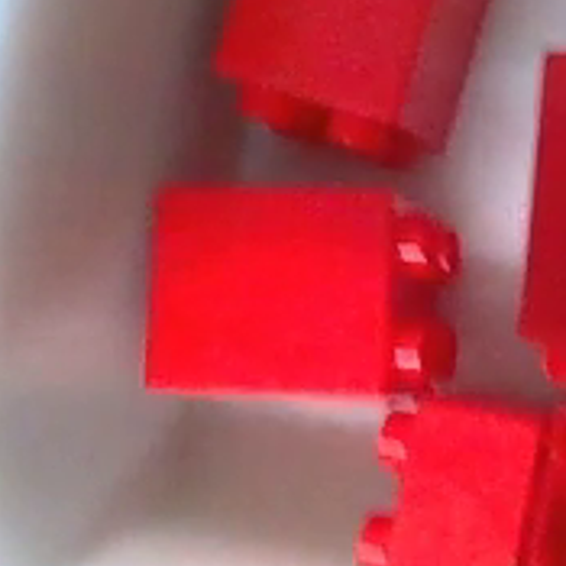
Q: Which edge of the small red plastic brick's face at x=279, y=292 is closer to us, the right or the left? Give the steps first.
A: Normal (right, down, forward): (-0.35, -0.05, -0.94)
Result: Right.
